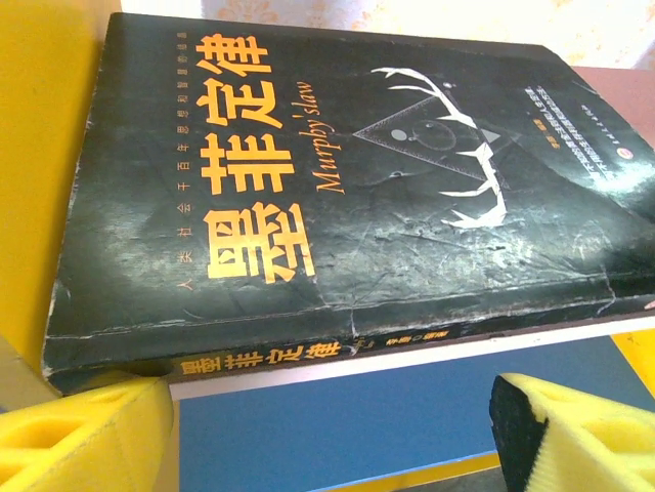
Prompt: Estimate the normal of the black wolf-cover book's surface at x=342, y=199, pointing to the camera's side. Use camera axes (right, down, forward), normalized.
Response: [0.16, -0.60, -0.78]

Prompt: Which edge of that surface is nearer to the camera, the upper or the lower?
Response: Lower

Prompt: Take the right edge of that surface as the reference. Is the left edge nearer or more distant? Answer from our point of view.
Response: Nearer

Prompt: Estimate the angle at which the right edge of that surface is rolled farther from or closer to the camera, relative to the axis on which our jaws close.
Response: Farther by 11°

